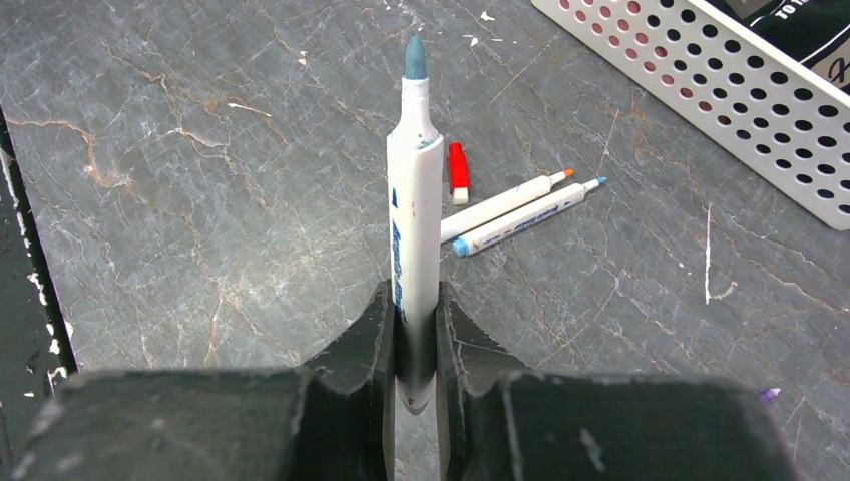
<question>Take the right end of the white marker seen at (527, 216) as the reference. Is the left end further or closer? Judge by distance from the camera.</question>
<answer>Closer.</answer>
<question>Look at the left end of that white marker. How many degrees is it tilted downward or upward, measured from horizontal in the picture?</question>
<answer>Downward by 25 degrees.</answer>
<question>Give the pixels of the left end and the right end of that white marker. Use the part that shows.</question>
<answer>(455, 250) and (605, 179)</answer>
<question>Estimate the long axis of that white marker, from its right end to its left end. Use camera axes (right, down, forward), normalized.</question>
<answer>[-0.90, 0.42, -0.14]</answer>
